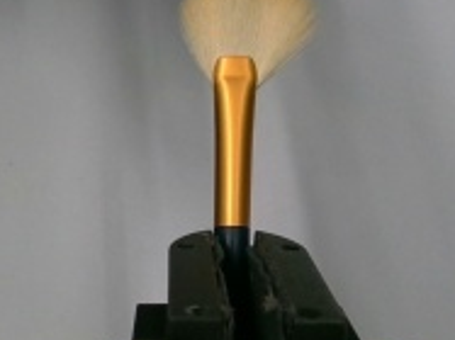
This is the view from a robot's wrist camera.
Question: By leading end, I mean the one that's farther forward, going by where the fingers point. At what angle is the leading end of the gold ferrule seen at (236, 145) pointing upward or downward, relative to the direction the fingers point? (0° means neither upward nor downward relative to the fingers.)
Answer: Up by 75°.

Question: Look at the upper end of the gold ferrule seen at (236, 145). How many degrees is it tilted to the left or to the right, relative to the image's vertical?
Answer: Right by 1°.

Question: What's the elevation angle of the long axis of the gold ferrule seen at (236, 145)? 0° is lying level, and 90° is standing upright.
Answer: 27°.

